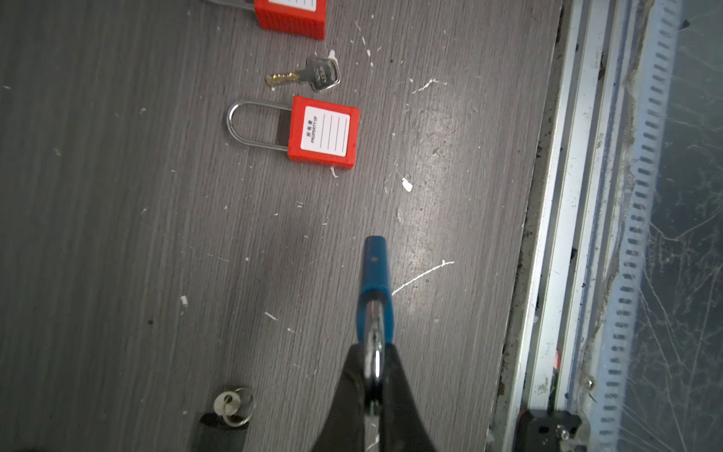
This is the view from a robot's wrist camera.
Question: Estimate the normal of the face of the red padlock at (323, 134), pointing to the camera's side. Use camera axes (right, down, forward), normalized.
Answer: (0.17, 0.06, -0.98)

